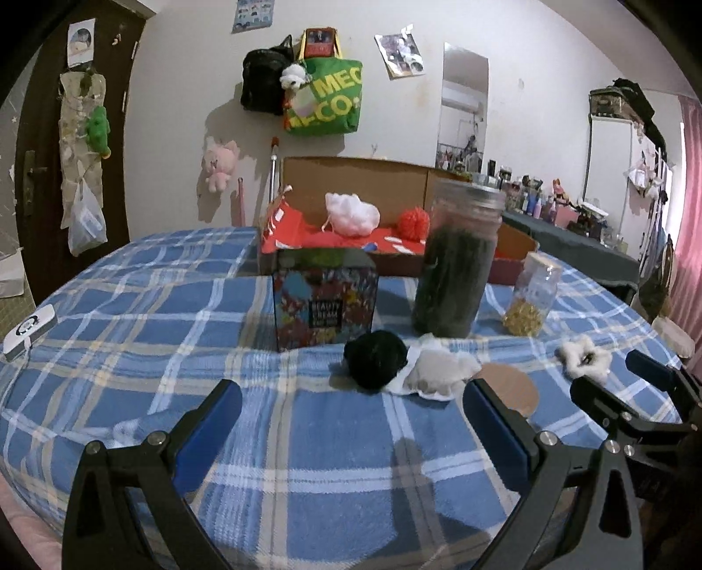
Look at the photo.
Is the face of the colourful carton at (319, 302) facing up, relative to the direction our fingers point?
no

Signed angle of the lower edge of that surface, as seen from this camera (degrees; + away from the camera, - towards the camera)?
29

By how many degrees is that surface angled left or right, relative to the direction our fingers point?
14 degrees right

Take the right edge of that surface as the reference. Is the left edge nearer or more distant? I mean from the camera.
nearer

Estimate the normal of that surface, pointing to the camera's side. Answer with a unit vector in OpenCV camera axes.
(0.24, 0.42, -0.88)

